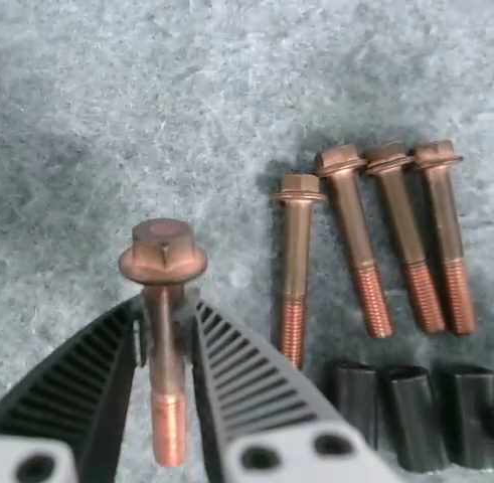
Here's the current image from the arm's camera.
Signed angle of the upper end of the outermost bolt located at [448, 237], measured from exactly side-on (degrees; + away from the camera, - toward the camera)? -4
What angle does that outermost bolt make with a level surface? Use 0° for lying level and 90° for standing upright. 6 deg
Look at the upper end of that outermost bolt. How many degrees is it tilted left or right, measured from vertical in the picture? left by 10 deg
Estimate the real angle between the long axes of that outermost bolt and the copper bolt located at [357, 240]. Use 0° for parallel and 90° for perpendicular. 3 deg
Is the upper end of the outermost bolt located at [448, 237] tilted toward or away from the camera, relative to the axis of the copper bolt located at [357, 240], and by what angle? away by 2 deg
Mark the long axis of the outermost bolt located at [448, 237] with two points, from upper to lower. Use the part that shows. [431, 143] and [466, 334]
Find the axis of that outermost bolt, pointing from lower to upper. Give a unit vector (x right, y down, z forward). [-0.17, -0.98, -0.01]
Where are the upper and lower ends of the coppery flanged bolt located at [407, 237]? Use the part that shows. [382, 145] and [434, 332]
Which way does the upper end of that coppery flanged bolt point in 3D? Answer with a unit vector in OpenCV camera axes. [-0.26, -0.96, -0.04]
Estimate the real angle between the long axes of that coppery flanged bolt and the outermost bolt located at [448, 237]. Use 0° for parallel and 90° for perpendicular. 5 deg
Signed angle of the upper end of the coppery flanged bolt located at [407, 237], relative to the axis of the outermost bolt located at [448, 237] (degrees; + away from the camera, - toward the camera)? -3
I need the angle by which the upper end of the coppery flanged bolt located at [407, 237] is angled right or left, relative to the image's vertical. left by 15 deg
